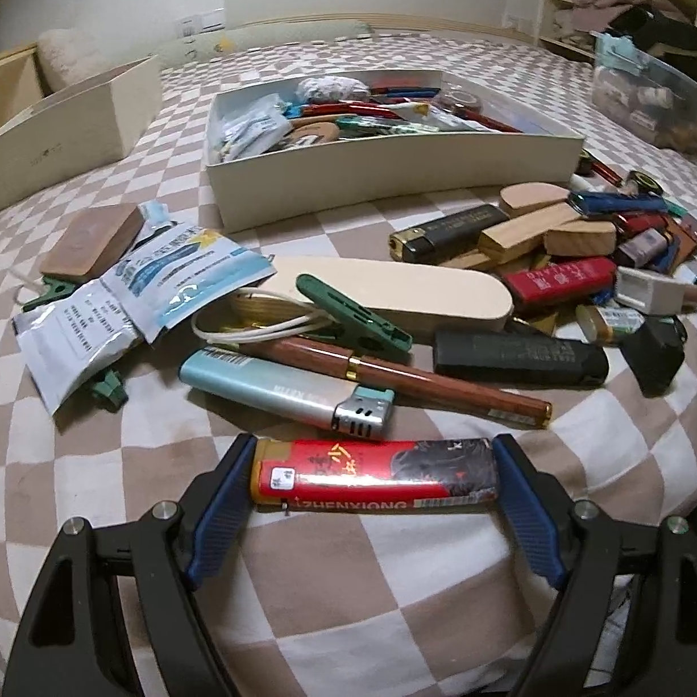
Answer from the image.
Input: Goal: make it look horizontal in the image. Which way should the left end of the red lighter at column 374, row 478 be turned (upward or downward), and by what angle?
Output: 0°.
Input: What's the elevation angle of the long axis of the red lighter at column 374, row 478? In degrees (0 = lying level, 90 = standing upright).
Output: 2°.
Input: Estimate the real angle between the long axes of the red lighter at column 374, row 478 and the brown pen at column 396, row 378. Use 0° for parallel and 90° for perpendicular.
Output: 17°.
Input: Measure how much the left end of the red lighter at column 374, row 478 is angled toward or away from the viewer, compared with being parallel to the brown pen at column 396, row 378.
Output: Toward the viewer by 3°.
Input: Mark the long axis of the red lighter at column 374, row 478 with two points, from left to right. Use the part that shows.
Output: column 250, row 473 and column 498, row 472
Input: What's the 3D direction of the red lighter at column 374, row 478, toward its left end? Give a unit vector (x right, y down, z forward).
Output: (-1.00, 0.00, 0.04)
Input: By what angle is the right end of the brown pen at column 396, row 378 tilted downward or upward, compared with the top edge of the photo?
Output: Downward by 14°.
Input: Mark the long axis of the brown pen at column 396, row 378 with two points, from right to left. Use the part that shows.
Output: column 551, row 416 and column 242, row 337
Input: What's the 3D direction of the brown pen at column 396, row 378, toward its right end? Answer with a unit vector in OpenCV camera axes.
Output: (0.95, 0.24, -0.20)
